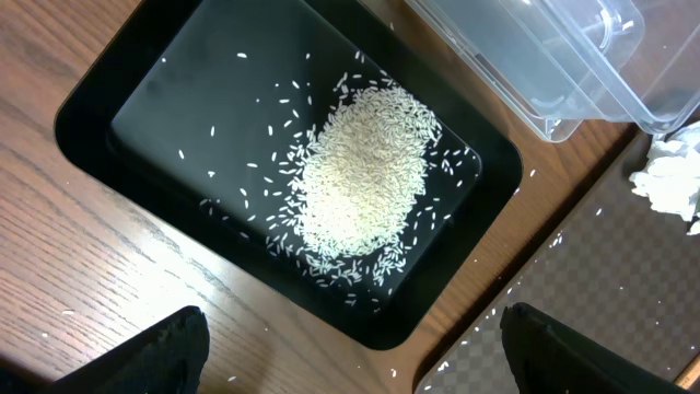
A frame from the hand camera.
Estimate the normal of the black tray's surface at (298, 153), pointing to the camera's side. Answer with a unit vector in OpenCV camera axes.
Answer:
(0.20, 0.13, -0.97)
